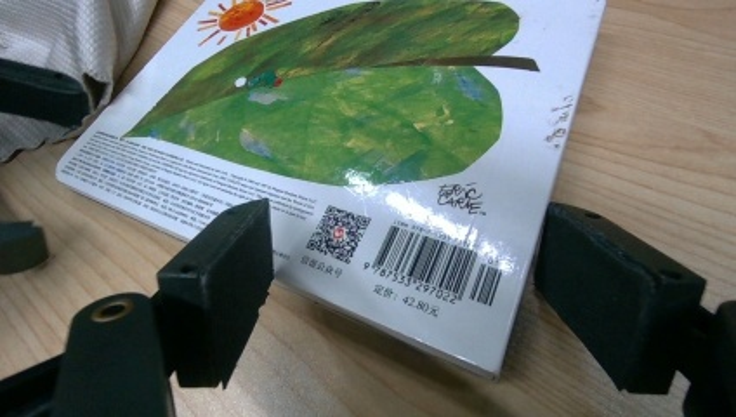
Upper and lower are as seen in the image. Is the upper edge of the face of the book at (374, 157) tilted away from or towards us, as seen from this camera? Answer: away
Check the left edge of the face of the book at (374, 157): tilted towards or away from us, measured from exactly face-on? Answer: away
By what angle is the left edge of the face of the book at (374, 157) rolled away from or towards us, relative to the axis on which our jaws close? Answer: 13° away
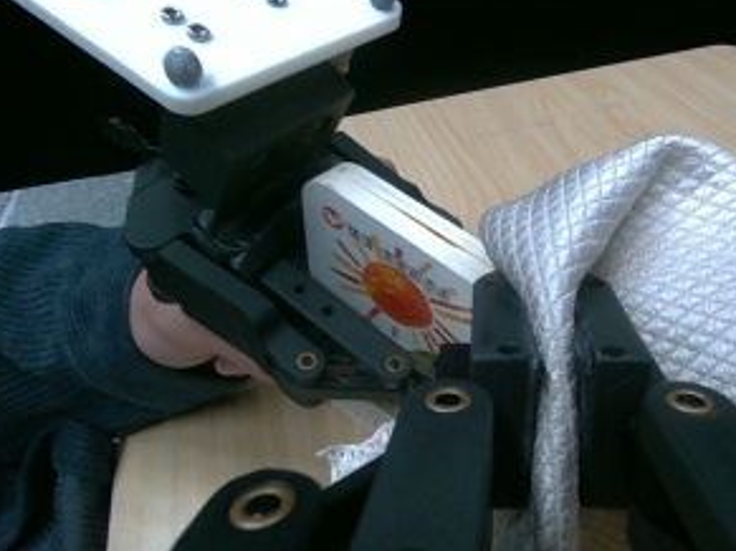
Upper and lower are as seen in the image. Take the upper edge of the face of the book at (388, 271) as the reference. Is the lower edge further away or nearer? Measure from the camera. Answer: further away
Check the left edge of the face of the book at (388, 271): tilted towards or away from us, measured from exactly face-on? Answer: away
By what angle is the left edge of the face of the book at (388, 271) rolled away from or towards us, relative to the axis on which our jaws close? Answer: 30° away
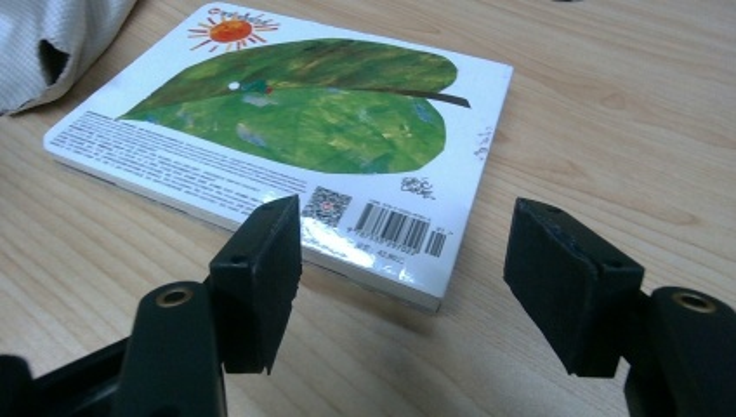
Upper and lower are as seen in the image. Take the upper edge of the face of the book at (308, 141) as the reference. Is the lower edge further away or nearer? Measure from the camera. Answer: nearer
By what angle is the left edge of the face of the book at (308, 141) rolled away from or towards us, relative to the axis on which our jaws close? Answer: 1° away
